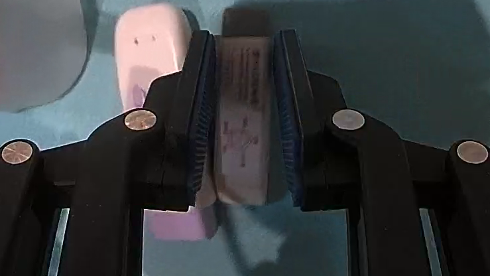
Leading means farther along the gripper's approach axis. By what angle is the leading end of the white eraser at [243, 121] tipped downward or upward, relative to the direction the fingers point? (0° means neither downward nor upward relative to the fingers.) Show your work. Ends: upper [246, 36]; lower [240, 204]
Axis, lower to upper (right, down, forward): [0.04, -0.99, -0.10]
Fingers: [0.00, -0.68, 0.73]
Result: Up by 53 deg.
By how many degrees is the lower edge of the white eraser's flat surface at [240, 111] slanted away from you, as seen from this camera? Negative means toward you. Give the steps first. Normal (right, down, forward): [-0.15, 0.09, -0.99]
Result: 1
